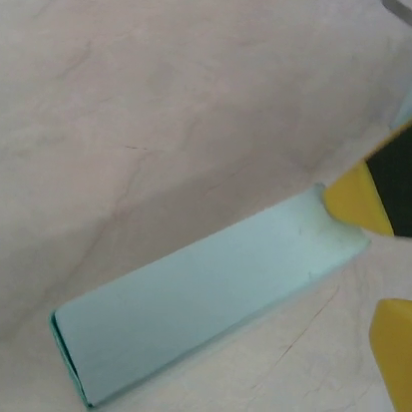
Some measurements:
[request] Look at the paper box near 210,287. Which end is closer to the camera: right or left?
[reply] The left end
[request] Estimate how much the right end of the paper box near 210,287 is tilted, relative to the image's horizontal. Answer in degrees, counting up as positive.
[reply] 29
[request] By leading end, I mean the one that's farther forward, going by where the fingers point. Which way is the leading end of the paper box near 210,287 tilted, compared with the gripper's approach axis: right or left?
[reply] Right
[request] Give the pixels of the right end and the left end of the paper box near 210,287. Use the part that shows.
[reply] 350,210 and 65,365
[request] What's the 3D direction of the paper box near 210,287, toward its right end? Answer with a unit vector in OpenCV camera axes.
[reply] (0.83, -0.38, 0.41)
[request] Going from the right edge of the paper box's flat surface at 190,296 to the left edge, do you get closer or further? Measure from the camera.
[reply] Closer
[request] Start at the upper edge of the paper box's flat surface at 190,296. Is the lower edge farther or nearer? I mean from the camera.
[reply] Nearer
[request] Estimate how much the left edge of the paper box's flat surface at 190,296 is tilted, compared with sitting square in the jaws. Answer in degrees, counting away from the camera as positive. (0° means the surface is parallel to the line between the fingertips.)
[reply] -7
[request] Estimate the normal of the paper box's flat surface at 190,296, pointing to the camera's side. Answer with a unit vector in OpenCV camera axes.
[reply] (0.20, -0.49, -0.85)
